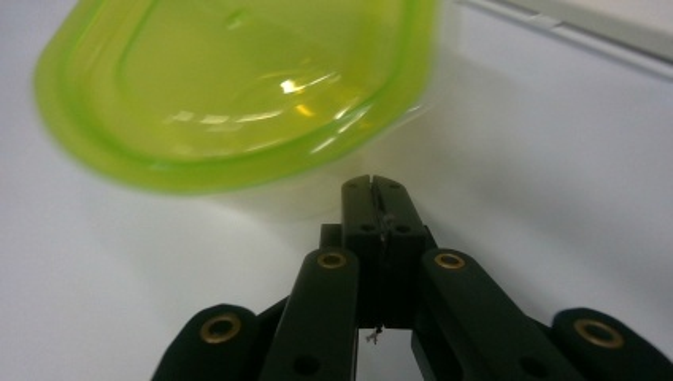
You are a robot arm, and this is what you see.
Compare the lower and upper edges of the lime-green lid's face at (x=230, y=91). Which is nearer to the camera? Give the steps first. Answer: Normal (right, down, forward): x=-0.15, y=-0.40, z=-0.90
Result: lower
